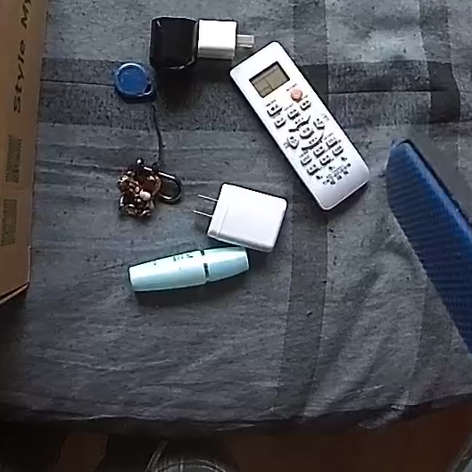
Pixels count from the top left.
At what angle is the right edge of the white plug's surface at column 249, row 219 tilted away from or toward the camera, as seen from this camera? Away by 5°
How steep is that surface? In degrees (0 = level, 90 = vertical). 6°
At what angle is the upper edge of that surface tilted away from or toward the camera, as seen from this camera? Away by 2°
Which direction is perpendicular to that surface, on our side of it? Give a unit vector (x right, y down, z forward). x=0.06, y=0.00, z=-1.00
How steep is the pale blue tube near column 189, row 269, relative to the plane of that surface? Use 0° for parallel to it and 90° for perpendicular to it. 2°
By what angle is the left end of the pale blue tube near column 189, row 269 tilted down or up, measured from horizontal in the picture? Down by 10°
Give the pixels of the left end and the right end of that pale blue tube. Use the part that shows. column 129, row 279 and column 248, row 258
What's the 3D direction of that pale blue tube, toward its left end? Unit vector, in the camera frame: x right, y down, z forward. x=-0.98, y=0.20, z=-0.09
